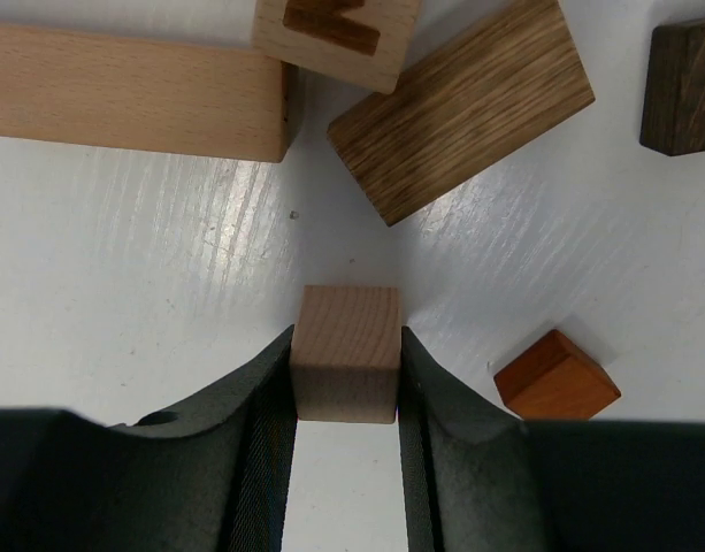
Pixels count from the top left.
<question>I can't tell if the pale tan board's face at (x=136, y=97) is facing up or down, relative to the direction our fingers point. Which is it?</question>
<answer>Up.</answer>
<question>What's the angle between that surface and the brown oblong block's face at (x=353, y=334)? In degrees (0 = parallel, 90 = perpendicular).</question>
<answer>80°.</answer>
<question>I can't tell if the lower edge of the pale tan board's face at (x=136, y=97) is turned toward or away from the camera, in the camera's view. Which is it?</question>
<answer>Away from the camera.</answer>
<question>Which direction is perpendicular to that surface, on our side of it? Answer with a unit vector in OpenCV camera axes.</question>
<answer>[-0.02, 0.51, -0.86]</answer>
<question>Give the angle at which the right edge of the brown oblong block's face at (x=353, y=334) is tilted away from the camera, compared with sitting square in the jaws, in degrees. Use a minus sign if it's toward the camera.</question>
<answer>0</answer>
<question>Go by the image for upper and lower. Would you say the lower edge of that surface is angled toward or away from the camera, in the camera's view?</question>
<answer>Toward the camera.</answer>
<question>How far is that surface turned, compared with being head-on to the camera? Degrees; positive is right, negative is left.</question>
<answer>-1</answer>
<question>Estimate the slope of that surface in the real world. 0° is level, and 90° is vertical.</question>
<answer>78°.</answer>
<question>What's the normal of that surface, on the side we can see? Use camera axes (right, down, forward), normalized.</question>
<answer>[-0.01, -0.75, -0.66]</answer>
